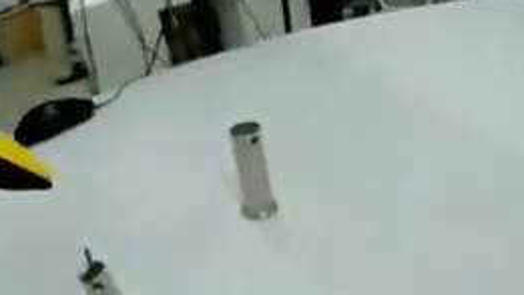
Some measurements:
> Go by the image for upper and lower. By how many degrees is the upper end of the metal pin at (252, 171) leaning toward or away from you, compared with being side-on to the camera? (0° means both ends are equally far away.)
33° toward
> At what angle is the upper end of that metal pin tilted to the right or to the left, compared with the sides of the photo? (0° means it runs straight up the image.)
10° left
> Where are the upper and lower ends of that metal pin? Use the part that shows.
(243, 122) and (261, 219)
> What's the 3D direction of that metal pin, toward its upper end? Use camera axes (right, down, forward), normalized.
(-0.14, -0.86, -0.49)
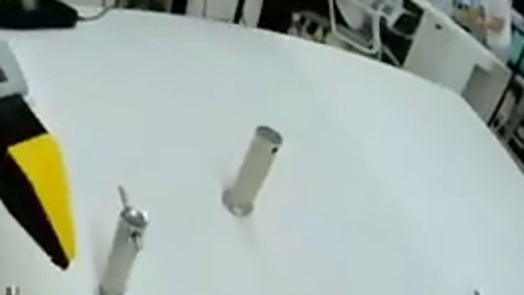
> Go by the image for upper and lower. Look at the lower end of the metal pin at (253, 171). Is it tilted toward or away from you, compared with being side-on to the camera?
Away
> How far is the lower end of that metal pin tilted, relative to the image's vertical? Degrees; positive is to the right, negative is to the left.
-25
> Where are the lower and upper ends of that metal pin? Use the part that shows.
(232, 212) and (272, 129)
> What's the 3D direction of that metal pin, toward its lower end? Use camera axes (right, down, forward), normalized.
(-0.39, 0.78, 0.50)
